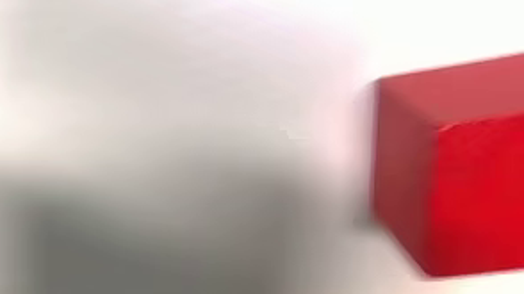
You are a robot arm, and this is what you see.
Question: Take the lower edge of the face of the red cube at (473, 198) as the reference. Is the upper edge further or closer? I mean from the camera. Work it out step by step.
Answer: Normal (right, down, forward): x=0.15, y=0.34, z=-0.93
Result: Closer.

